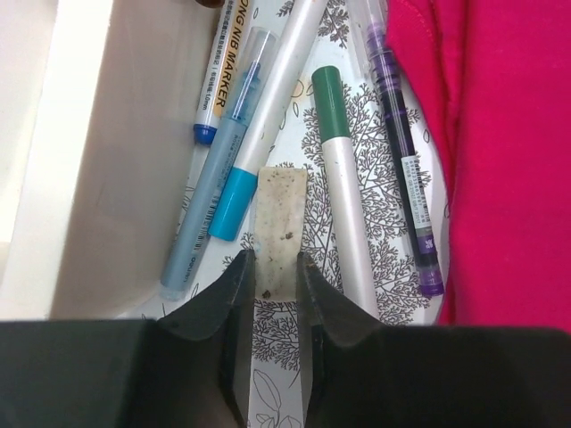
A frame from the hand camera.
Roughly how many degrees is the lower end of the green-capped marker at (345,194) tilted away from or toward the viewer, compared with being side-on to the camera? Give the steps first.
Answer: Ends: lower (364,320); upper (324,66)
Axis, upper to lower (right, down, forward): [0.15, 0.99, -0.02]
Result: Toward by 3 degrees.
